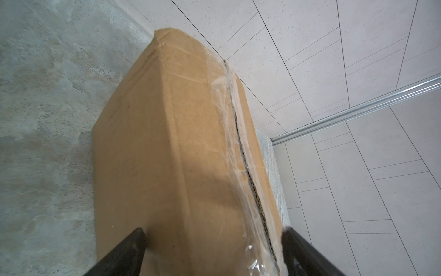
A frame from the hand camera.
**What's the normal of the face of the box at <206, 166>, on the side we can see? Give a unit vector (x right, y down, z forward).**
(0.63, -0.36, -0.69)

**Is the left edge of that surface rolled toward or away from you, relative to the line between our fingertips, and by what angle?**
Toward by 36 degrees

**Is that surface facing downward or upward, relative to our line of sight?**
Up

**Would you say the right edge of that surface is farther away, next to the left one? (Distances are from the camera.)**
Yep

